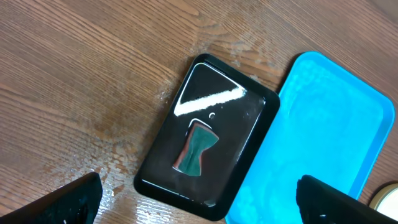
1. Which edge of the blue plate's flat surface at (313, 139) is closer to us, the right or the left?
Left
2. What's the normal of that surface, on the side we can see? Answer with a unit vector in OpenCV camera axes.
[0.20, 0.07, -0.98]
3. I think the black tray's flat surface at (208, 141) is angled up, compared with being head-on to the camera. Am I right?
No
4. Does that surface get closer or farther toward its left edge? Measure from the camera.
Closer
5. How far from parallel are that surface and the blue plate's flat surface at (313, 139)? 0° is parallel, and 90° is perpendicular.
0°
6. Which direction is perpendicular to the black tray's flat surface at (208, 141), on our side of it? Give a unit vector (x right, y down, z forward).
[0.20, 0.07, -0.98]
